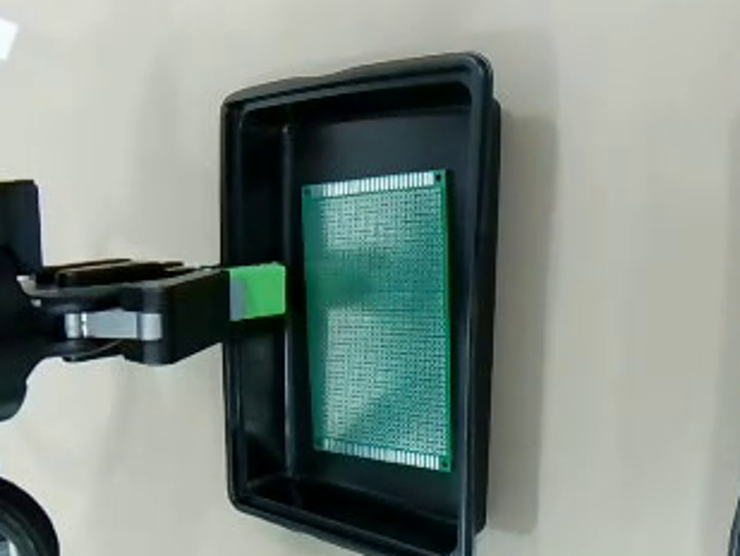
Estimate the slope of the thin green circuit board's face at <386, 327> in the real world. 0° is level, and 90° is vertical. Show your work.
Normal (right, down, forward): x=-0.68, y=0.04, z=-0.73
Up: x=-0.68, y=0.03, z=-0.74
Result: 0 degrees
